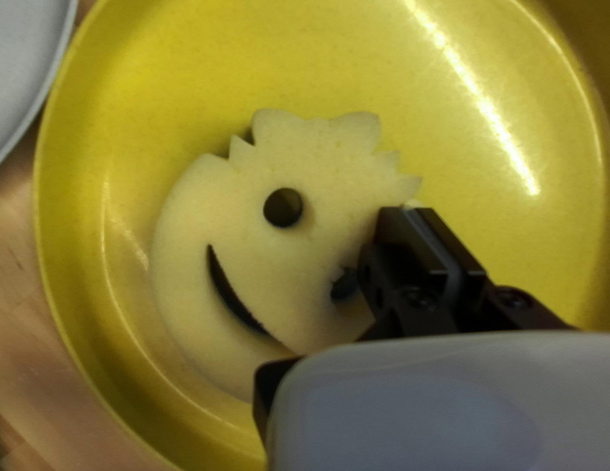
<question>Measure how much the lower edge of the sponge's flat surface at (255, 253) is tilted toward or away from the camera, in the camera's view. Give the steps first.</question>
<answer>Normal (right, down, forward): [0.05, 0.06, -1.00]
Result: Away by 5 degrees.</answer>
